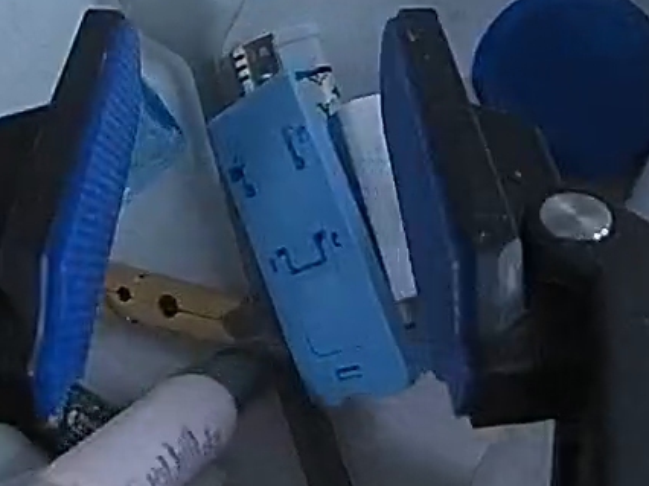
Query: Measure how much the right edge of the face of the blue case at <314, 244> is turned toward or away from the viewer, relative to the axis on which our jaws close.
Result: Toward by 52 degrees
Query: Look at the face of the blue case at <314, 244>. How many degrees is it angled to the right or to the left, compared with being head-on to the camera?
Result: Left by 50 degrees
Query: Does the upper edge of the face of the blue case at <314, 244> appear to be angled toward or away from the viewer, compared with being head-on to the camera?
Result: Toward
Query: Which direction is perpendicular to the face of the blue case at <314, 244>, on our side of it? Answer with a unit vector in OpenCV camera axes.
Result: x=-0.74, y=0.23, z=-0.63
